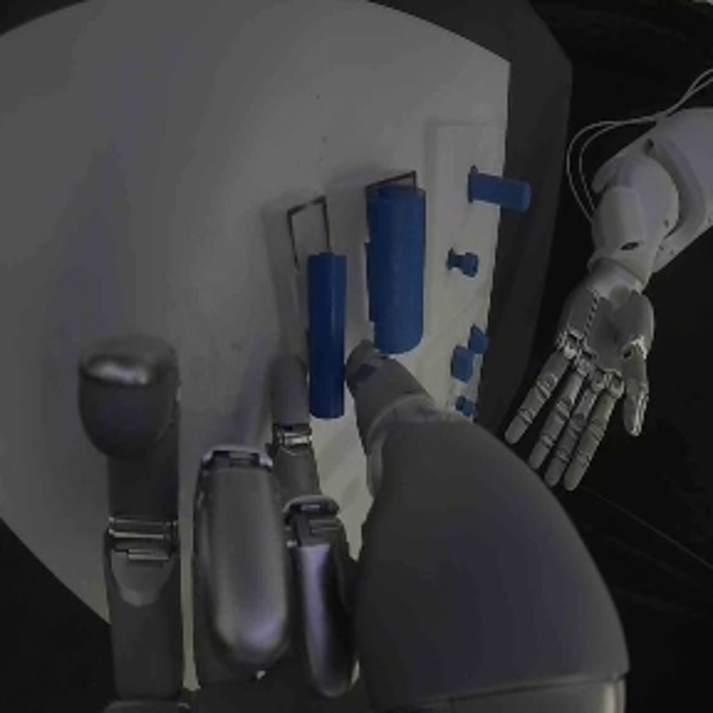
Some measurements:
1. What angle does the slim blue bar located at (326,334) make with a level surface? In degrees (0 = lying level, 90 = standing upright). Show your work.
Ends: upper (327,251); lower (326,417)
Axis, lower to upper (right, down, forward): [0.05, -0.92, -0.38]
Up: [0.77, 0.28, -0.58]
Result: 0 degrees.
